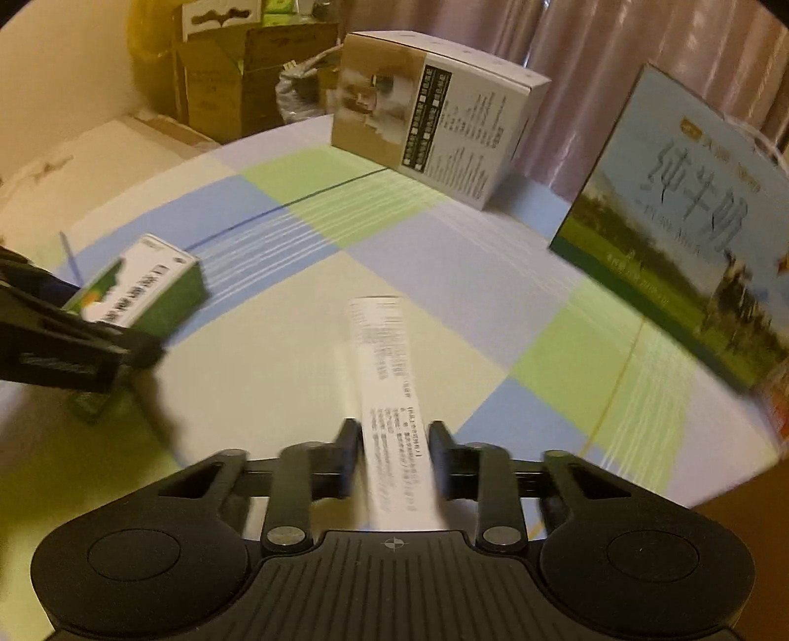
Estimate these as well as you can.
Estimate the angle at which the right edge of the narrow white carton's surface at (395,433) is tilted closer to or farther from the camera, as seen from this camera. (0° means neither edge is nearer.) 0°
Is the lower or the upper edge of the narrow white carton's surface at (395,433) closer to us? Lower
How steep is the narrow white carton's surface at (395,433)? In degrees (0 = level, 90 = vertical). 12°
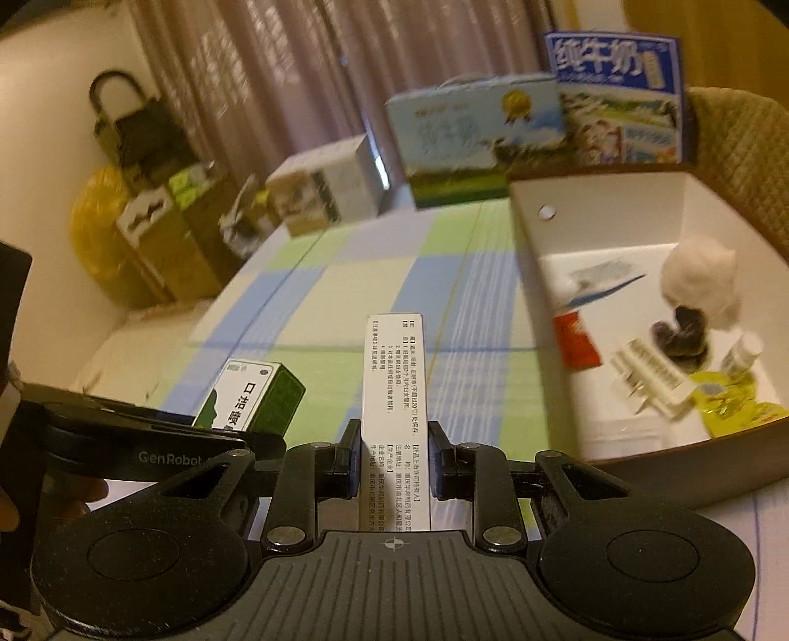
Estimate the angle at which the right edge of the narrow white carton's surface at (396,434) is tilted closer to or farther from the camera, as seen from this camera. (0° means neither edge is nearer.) Closer by 3°
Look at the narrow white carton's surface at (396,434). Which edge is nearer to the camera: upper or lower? Lower
